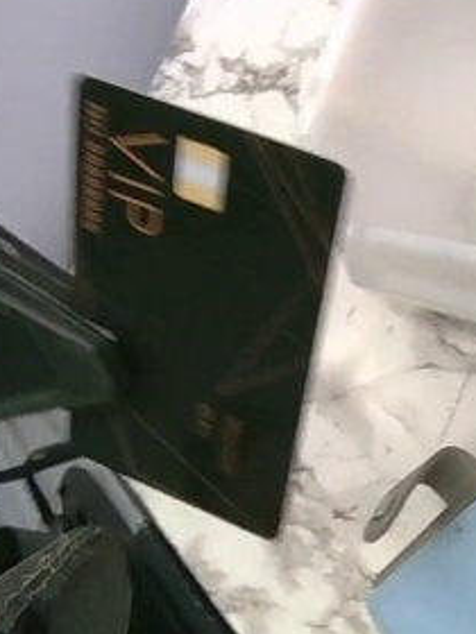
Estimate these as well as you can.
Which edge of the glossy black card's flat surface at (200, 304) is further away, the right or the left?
left
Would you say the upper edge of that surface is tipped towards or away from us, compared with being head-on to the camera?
towards
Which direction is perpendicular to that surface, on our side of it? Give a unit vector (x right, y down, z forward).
[-0.47, 0.39, -0.79]
